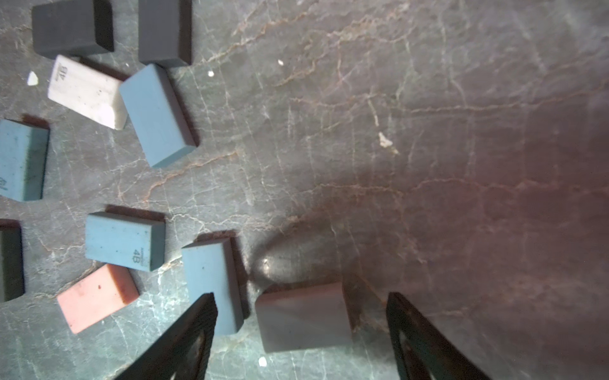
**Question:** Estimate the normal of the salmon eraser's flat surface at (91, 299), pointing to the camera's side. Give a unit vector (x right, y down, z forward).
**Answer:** (-0.16, 0.06, -0.98)

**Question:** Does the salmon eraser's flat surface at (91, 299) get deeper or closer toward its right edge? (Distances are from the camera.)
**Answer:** closer

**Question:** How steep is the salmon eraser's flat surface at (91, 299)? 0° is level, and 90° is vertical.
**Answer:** 0 degrees

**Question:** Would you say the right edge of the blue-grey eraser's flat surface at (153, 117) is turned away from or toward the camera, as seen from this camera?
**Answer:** toward

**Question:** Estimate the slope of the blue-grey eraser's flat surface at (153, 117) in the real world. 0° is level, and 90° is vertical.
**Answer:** 0 degrees

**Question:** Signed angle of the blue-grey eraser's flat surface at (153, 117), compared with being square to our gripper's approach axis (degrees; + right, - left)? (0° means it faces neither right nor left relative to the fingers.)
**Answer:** -12

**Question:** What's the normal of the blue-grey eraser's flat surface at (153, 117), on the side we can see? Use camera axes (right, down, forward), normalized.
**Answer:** (-0.17, 0.07, -0.98)

